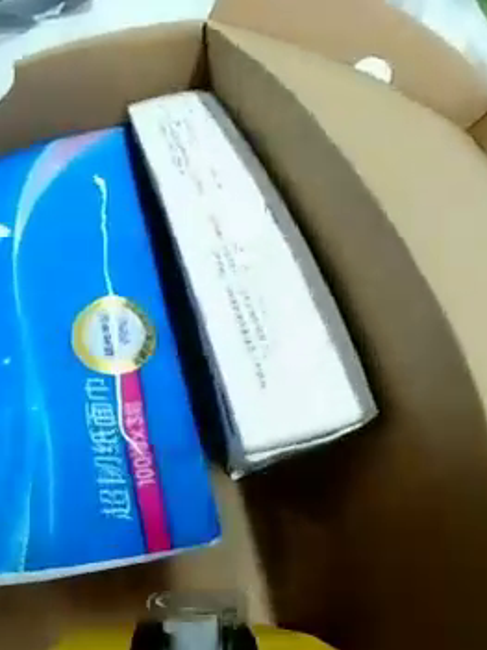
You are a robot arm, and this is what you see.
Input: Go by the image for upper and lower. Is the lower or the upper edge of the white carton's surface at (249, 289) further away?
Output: the upper edge
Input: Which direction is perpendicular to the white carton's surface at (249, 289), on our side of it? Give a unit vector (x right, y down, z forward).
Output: (0.06, -0.45, -0.89)
